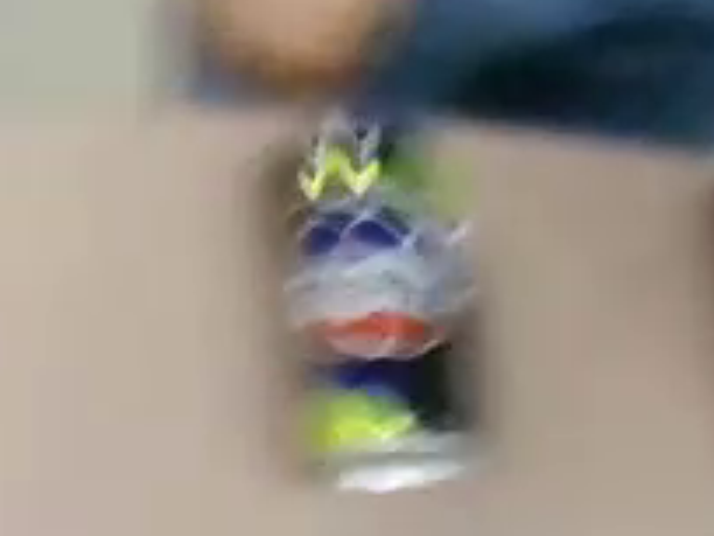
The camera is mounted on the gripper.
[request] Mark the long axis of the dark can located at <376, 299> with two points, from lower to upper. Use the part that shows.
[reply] <402, 487> and <350, 112>
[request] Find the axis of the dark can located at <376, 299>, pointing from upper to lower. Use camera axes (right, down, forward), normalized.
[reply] x=0.12, y=0.90, z=-0.41
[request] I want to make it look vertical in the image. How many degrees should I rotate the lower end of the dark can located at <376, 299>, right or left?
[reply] turn it left by 8°
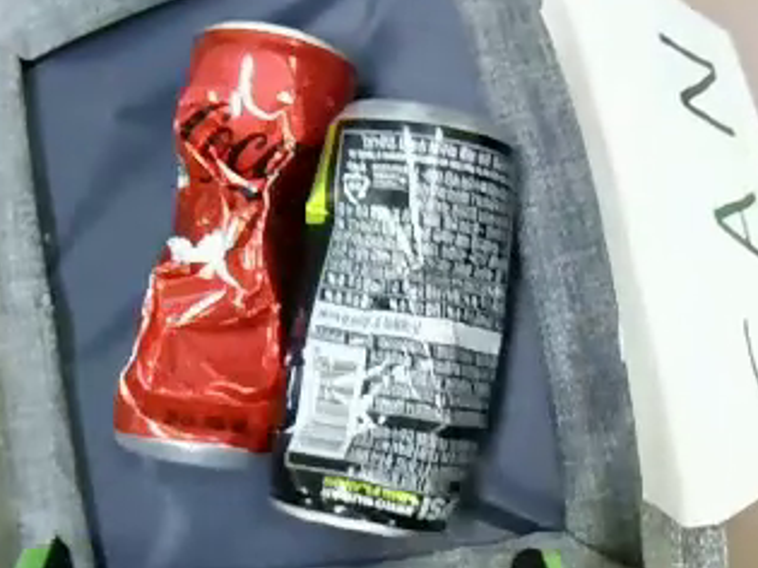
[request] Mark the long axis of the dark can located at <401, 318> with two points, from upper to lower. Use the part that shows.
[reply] <416, 102> and <379, 533>
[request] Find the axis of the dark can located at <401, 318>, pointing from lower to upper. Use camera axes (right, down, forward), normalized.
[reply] x=0.09, y=-0.99, z=0.09
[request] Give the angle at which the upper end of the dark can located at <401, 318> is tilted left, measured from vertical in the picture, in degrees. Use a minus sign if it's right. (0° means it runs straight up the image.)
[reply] -5
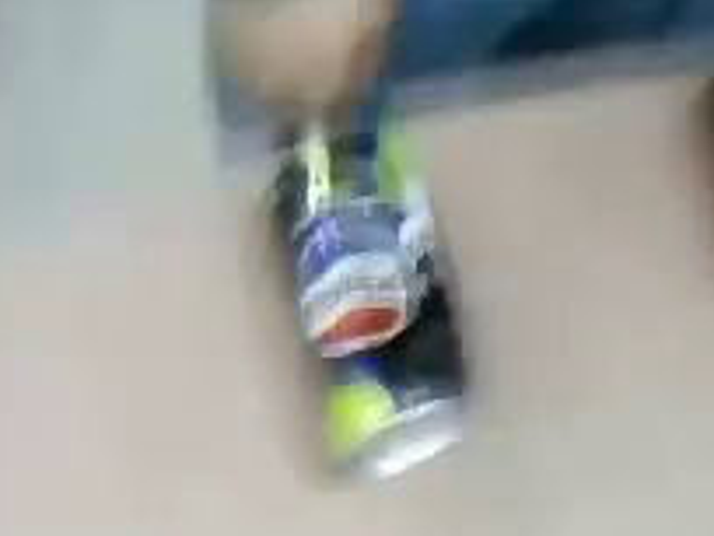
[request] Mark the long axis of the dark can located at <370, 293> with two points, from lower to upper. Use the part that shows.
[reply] <411, 467> and <337, 119>
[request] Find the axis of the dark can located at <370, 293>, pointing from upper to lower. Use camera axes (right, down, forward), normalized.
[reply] x=0.23, y=0.89, z=-0.39
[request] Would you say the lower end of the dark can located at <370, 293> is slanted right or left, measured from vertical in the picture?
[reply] right
